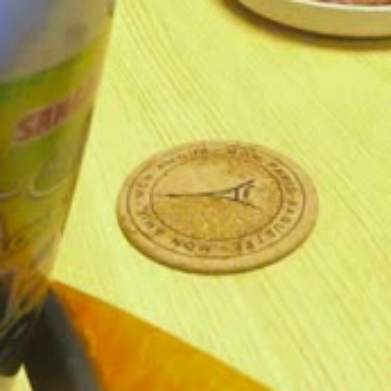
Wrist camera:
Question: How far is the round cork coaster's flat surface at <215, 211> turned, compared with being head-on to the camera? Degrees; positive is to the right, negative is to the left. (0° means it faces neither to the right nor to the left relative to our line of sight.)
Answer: 7

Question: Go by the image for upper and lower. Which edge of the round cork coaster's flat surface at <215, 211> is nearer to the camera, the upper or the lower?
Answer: the lower edge

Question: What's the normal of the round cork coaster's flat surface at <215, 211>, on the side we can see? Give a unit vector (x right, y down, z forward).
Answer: x=0.07, y=-0.70, z=-0.71

